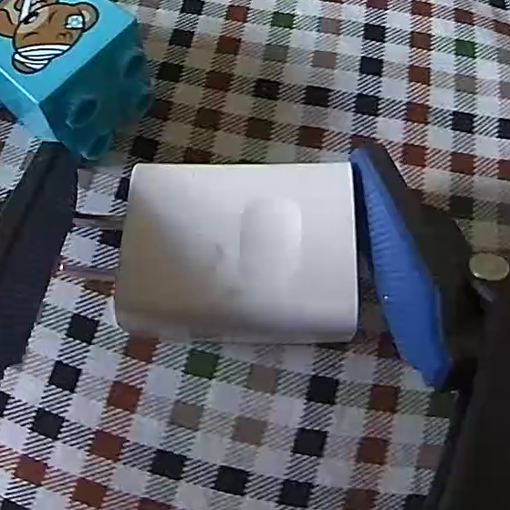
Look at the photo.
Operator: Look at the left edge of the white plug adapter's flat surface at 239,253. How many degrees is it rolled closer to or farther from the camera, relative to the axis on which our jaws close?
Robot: 3 degrees farther from the camera
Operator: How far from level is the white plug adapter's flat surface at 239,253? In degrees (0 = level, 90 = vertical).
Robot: 6 degrees
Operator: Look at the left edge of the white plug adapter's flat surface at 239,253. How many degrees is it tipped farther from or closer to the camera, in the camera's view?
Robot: 0 degrees
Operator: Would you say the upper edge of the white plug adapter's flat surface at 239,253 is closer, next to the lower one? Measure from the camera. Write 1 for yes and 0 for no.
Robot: 0
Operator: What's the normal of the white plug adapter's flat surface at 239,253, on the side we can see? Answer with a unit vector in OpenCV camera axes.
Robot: (0.03, -0.17, -0.99)
